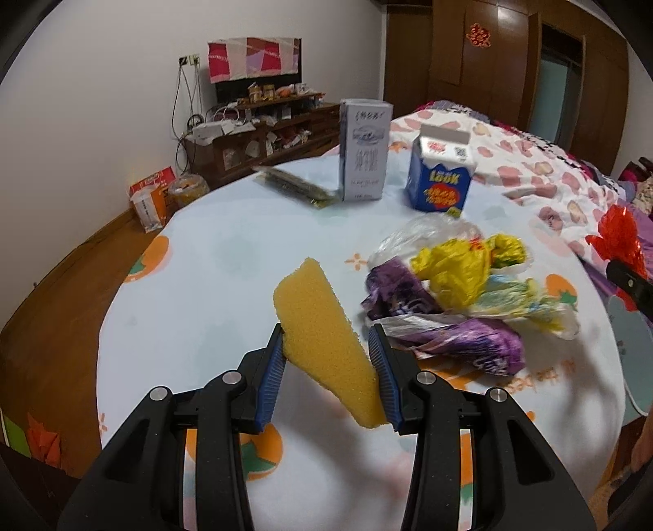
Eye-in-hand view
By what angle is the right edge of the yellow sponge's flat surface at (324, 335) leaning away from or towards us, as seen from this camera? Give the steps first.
Normal (right, down, forward): x=0.00, y=-0.46, z=-0.89
Result: Towards by 1°.

